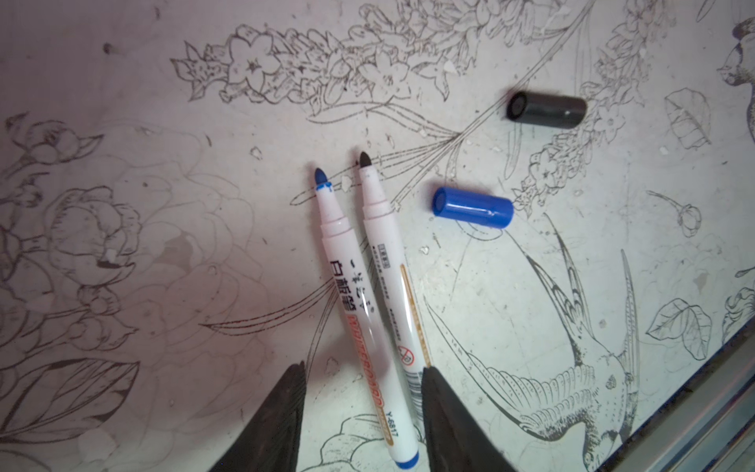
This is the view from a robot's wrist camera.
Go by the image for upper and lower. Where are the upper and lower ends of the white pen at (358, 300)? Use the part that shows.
(318, 168) and (410, 468)
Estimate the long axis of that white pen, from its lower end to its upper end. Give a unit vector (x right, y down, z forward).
(-0.30, -0.95, -0.14)
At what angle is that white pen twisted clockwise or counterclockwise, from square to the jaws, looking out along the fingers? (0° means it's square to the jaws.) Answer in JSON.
{"direction": "CCW", "degrees": 19}
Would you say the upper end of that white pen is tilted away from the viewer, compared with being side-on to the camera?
Nope
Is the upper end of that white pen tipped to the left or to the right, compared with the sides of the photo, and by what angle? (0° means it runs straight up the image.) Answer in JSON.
{"direction": "left", "degrees": 17}
